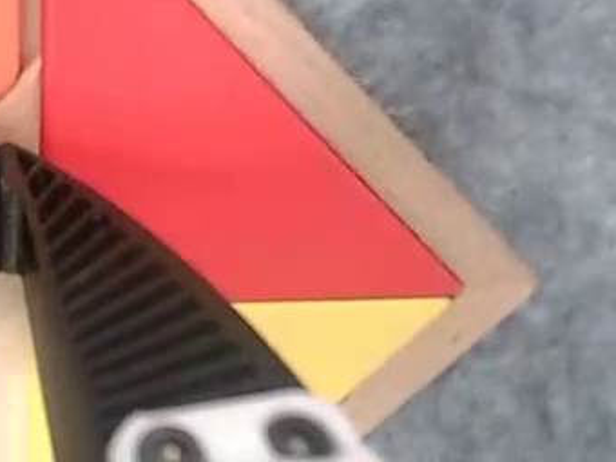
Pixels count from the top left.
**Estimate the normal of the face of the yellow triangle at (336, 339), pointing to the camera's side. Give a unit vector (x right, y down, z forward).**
x=0.32, y=0.44, z=-0.84

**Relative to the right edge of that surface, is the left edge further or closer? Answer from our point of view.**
Closer

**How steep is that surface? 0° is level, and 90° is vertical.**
2°

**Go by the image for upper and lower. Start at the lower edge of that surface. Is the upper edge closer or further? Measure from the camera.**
Closer

